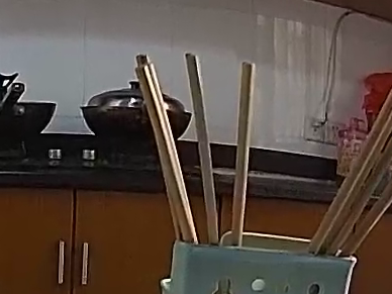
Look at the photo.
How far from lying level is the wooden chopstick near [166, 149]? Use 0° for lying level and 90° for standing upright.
64 deg
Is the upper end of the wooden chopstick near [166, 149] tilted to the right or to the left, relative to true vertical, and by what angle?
left by 17 deg
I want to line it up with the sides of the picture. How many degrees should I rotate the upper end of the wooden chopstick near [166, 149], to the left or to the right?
turn it right by 14 deg
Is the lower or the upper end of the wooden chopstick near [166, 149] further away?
lower
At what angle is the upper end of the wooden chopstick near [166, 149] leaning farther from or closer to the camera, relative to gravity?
closer by 21 deg
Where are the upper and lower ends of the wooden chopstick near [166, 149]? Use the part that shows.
[141, 54] and [188, 245]
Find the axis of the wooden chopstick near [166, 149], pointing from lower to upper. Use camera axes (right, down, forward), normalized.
[-0.19, -0.93, -0.33]
